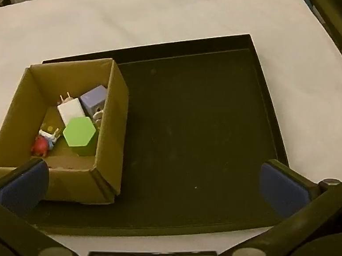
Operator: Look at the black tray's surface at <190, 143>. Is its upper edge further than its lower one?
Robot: yes
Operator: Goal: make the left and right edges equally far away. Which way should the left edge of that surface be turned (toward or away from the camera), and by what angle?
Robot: turn it toward the camera by 5 degrees
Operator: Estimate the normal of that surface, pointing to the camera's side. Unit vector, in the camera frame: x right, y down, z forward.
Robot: [-0.12, -0.61, -0.78]
